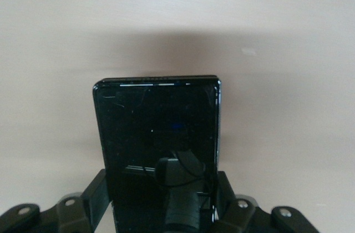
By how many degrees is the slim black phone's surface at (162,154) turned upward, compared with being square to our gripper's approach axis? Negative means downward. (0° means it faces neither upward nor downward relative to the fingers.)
-9
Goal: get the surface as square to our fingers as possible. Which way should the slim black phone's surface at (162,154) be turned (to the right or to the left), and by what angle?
turn it 4 degrees to the right
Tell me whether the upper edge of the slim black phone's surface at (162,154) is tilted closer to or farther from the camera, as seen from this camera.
closer to the camera
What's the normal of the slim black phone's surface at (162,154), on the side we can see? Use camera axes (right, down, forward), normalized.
(-0.06, 0.35, -0.94)
